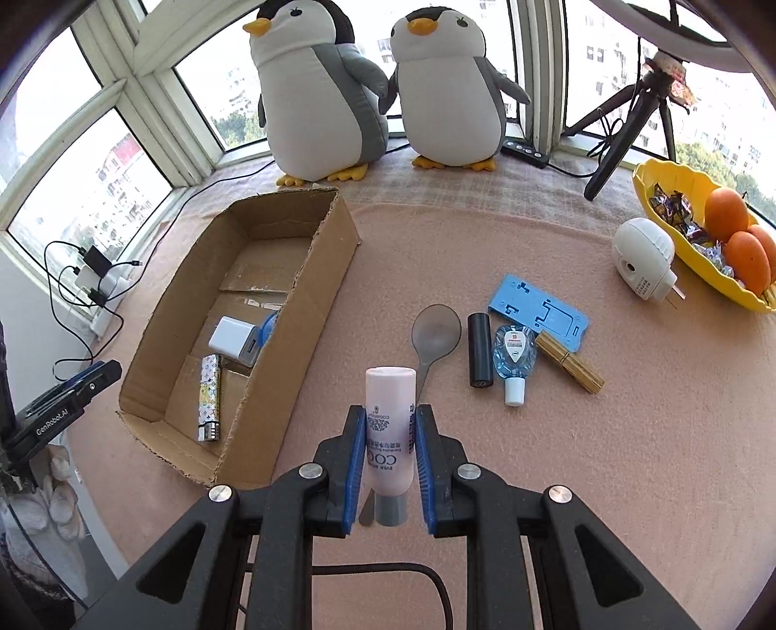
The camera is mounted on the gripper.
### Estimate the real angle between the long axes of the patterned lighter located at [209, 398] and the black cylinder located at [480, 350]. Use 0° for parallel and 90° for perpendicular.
12°

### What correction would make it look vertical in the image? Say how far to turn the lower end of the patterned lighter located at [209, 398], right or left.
turn it right by 3°

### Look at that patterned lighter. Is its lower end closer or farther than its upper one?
closer

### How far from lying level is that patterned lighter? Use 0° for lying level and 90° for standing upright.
2°

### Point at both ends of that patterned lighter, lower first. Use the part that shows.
[208, 442] and [212, 353]

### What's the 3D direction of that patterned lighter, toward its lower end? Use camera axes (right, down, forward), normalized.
x=0.16, y=0.84, z=-0.52

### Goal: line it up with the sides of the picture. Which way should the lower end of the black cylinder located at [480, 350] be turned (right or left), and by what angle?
turn it left by 5°

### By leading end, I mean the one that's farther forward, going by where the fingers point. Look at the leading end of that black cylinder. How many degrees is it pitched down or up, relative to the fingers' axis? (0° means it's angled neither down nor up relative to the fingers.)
up by 50°

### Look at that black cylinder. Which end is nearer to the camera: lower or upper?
lower

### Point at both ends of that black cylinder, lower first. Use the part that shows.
[482, 388] and [476, 312]

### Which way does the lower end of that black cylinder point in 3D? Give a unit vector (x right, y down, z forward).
x=-0.05, y=0.87, z=-0.50

